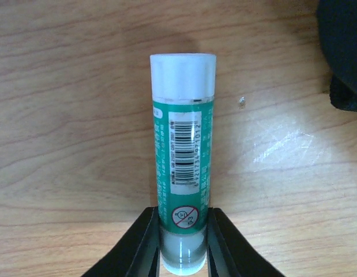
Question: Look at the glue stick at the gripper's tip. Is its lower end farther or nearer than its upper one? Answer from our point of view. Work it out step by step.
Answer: Ends: lower [181, 275]; upper [184, 53]
Axis, upper to lower (right, down, forward): [0.00, 0.94, 0.34]
Result: Farther.

